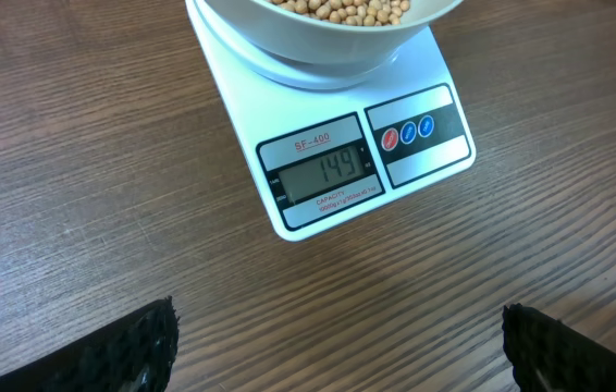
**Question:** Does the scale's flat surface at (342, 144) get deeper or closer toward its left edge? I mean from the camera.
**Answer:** closer

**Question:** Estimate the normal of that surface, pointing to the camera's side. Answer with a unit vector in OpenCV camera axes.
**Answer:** (0.19, -0.04, -0.98)

